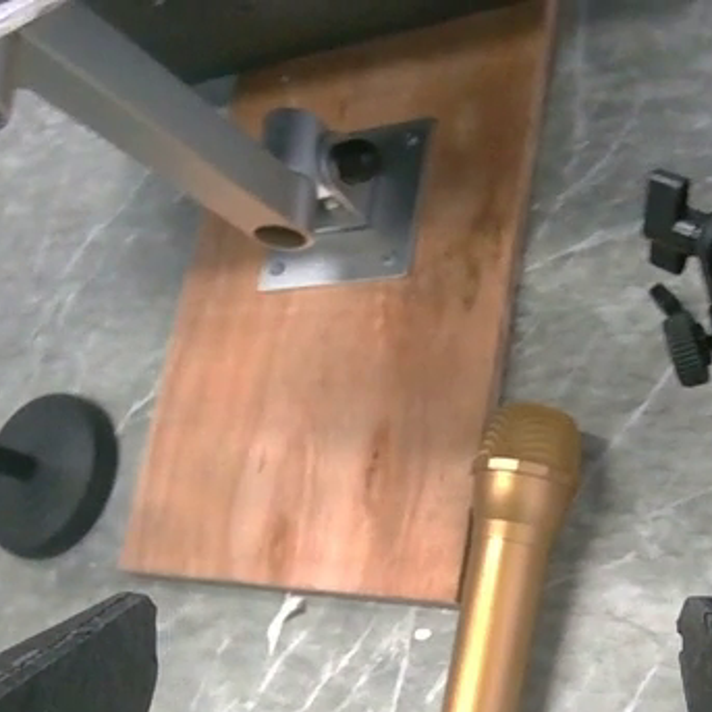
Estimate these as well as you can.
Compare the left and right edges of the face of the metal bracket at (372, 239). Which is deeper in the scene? left
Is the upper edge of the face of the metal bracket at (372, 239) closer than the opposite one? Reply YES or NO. NO
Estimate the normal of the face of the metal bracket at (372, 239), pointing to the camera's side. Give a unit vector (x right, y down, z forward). x=-0.51, y=-0.39, z=-0.77
